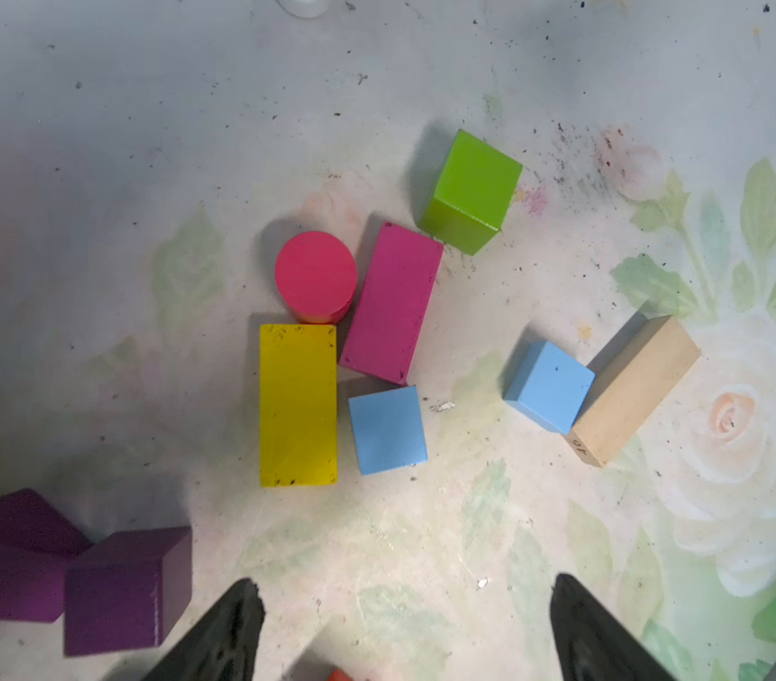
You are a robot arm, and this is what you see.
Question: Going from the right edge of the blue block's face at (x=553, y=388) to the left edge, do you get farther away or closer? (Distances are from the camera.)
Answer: Closer.

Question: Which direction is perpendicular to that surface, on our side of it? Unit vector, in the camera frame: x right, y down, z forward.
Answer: [0.16, -0.08, -0.98]

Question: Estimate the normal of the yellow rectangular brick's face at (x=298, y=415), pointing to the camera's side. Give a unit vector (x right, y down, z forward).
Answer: [0.14, -0.12, -0.98]

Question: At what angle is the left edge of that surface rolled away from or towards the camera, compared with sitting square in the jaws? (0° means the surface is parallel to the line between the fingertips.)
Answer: Towards by 11°.

